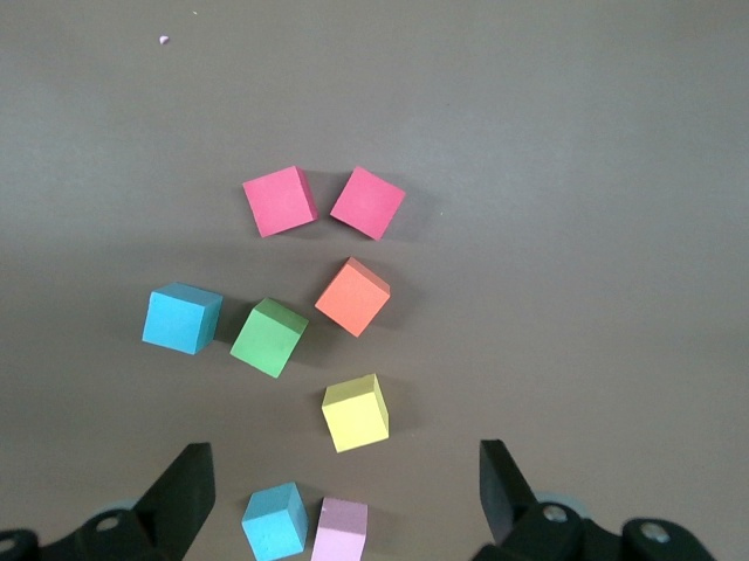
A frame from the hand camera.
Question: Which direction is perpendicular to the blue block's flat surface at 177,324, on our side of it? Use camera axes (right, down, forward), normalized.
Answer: x=-0.01, y=0.17, z=-0.98

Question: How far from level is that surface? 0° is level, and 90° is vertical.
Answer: 1°.

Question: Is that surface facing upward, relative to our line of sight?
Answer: No.

